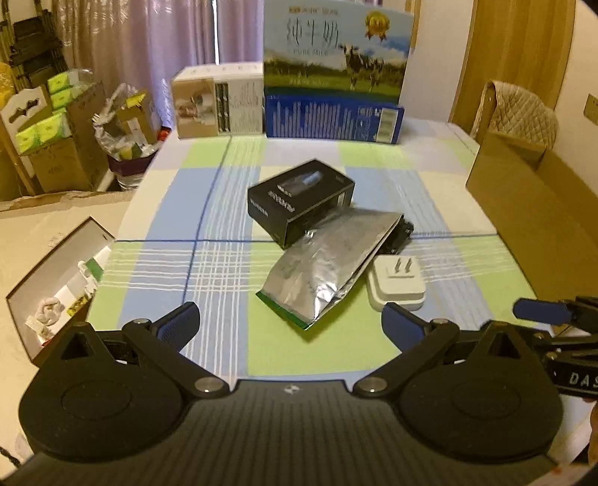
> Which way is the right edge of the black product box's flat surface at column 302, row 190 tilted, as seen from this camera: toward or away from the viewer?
Away
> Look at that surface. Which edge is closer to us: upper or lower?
Lower
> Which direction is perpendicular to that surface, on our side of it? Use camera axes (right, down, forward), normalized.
(0.08, -0.66, -0.75)
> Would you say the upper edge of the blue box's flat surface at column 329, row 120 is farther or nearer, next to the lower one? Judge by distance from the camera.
Nearer
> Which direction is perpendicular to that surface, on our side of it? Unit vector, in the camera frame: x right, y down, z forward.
(0.04, 0.72, -0.69)
